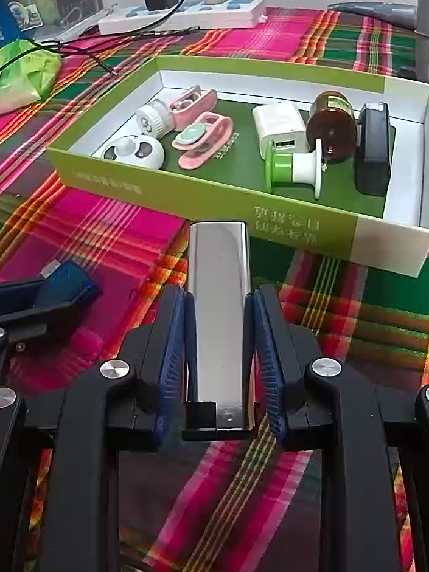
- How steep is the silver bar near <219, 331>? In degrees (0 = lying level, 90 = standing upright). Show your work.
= Ends: upper <220, 222>; lower <217, 439>
Axis, lower to upper (right, down, forward): (0.01, -0.92, 0.40)
Up: (-0.15, -0.54, -0.83)
Result: 9 deg
